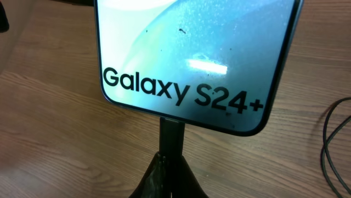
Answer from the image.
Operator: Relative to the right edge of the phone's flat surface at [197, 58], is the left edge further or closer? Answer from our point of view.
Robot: further
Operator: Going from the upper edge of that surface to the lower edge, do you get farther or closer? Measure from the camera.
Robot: farther
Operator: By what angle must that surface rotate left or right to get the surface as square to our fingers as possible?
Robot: turn it 20 degrees right
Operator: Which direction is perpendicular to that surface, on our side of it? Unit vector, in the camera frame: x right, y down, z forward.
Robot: x=-0.34, y=0.36, z=-0.87
